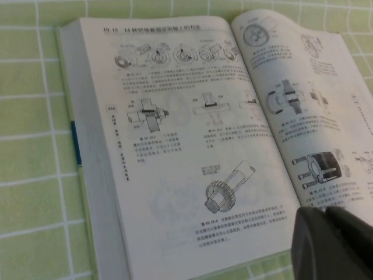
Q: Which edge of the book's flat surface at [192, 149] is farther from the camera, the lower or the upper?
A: The upper edge.
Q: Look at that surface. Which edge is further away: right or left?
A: The right edge.
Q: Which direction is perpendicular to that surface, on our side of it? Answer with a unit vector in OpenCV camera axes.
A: x=0.26, y=-0.51, z=-0.82
